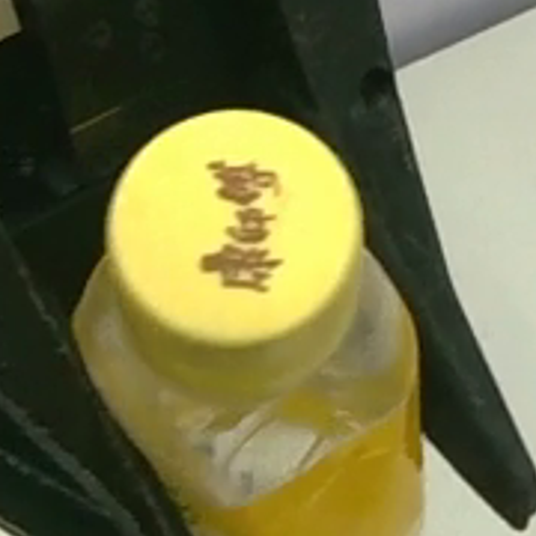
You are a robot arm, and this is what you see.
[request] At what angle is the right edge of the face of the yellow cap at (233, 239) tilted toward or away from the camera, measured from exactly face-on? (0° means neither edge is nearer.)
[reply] 2° toward the camera
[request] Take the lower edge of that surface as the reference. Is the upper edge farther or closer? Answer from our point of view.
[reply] Farther
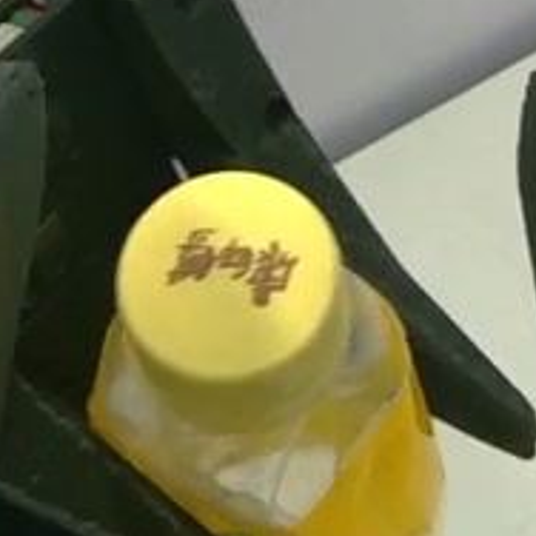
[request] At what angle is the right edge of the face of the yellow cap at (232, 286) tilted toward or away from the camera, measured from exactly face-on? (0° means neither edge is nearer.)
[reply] 7° toward the camera
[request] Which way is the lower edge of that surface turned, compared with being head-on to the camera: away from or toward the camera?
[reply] Toward the camera
